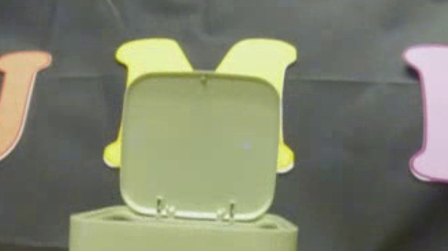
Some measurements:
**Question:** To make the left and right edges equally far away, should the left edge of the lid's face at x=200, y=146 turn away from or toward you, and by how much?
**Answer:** Turn it 4 deg toward me

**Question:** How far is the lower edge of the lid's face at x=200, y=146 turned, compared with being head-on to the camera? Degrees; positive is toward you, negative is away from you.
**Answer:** 3

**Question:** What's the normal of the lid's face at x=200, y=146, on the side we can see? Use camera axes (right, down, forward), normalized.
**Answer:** [-0.01, -0.11, -0.99]

